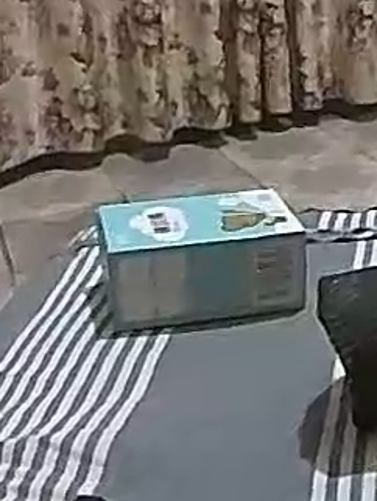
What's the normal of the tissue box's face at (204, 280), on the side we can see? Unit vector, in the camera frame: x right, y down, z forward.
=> (0.13, 0.28, -0.95)
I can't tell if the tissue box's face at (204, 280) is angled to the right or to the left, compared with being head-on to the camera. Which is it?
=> Right.
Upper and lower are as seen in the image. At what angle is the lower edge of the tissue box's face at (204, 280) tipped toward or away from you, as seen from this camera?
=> Away by 18 degrees.
